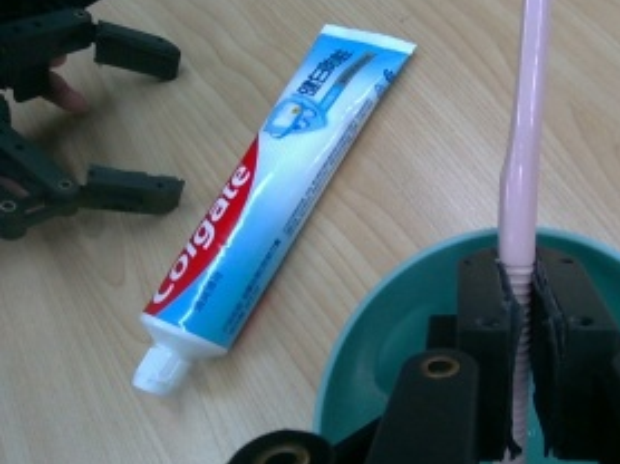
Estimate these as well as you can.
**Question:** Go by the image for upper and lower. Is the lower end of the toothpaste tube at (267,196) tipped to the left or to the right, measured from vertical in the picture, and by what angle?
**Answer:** 30° to the left

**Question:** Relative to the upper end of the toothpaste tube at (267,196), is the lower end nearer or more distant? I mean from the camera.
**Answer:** nearer

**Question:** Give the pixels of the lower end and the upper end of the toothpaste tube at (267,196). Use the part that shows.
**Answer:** (155,393) and (372,13)

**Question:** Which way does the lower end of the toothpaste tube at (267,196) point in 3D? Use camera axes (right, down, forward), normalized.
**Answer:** [-0.42, 0.85, -0.31]

